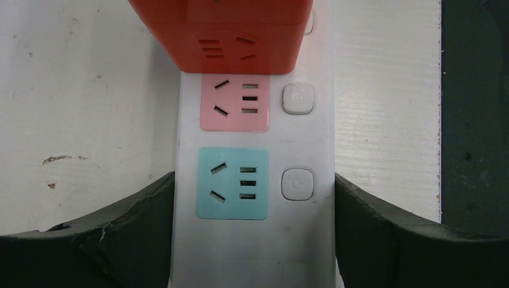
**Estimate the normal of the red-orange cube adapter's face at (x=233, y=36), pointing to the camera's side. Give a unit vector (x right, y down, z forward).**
(-0.01, 0.98, -0.22)

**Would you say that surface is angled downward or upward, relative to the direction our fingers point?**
down

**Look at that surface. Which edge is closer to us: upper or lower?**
upper

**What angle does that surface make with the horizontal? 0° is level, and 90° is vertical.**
85°

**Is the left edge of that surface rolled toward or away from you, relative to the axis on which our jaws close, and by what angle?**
0°

